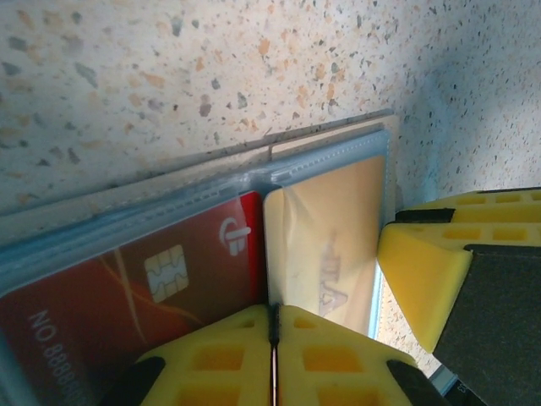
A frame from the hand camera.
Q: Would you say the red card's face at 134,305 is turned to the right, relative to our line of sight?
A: Yes.
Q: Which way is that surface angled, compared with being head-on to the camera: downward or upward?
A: Down.
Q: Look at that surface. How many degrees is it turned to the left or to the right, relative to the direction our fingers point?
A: 42° right.
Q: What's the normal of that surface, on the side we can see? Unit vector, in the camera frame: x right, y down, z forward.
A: x=0.64, y=0.21, z=-0.74
